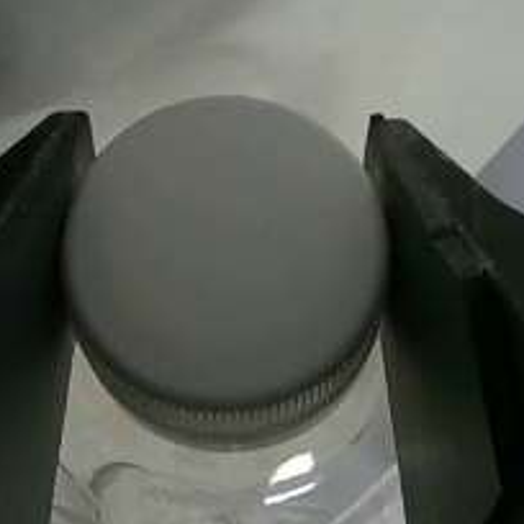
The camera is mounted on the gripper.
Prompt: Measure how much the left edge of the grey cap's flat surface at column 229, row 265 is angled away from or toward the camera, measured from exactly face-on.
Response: toward the camera by 2°

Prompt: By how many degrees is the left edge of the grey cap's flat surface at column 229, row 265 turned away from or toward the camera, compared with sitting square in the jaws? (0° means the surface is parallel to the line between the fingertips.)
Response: toward the camera by 3°

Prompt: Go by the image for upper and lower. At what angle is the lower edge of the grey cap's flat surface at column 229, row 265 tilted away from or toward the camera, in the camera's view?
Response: toward the camera by 22°

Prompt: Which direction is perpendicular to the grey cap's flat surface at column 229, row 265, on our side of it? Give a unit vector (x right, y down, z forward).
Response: [0.05, -0.37, -0.93]

